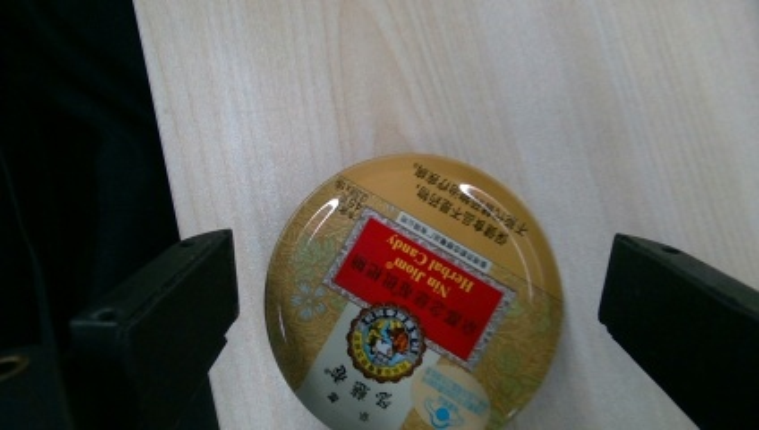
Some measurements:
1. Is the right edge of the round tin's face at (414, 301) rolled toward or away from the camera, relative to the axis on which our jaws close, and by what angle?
2° toward
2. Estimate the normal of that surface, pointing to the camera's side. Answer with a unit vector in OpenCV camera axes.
x=-0.03, y=-0.09, z=-1.00
